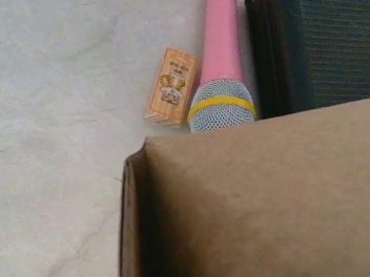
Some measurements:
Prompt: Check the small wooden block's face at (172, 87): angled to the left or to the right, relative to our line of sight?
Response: Right

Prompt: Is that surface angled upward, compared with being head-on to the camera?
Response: Yes

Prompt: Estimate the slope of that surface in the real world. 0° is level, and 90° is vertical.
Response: 2 deg

